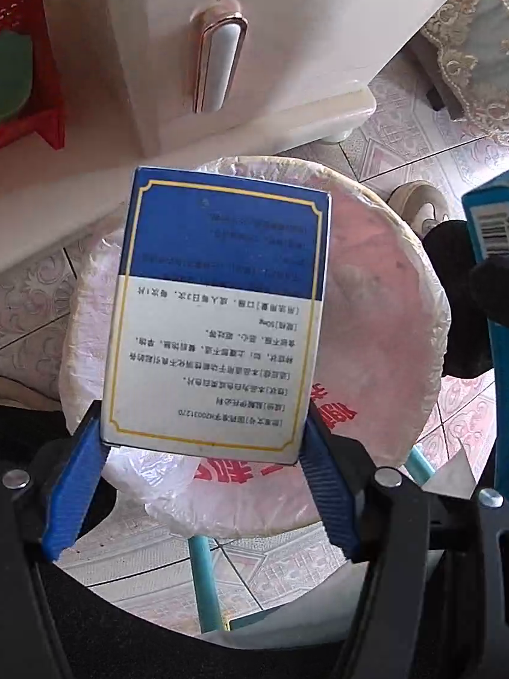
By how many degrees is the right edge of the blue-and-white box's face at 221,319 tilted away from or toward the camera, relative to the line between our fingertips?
1 degree toward the camera.

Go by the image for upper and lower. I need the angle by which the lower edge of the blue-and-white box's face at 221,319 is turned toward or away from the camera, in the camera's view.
0 degrees.

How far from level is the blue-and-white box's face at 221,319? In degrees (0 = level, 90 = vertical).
4 degrees.

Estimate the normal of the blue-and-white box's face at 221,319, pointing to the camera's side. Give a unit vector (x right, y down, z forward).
(0.14, 0.06, -0.99)

